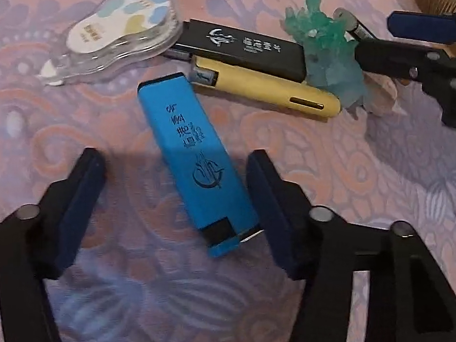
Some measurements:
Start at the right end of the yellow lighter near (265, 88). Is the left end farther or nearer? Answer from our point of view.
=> nearer
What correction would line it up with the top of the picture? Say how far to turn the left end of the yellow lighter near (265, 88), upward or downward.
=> turn it downward by 16°
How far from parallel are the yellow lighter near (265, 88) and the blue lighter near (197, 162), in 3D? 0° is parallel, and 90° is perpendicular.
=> 56°
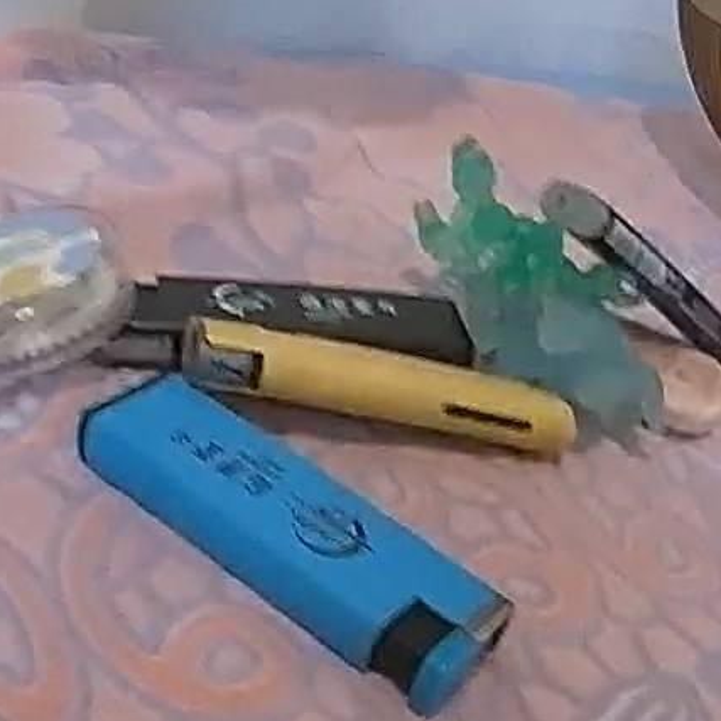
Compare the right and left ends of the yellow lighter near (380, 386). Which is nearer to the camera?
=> the left end
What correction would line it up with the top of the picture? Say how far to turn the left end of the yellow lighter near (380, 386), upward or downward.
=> turn it downward by 12°
